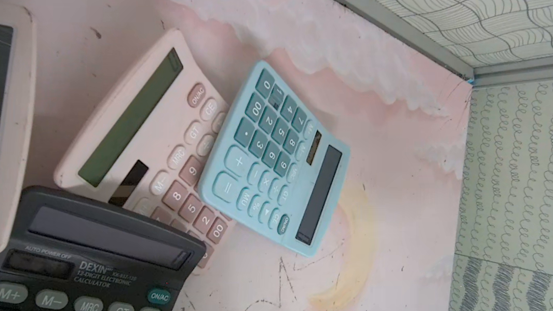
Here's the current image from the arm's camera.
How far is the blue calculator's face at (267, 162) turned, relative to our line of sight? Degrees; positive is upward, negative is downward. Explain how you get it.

Normal (right, down, forward): (0.72, 0.07, -0.69)
Result: -6

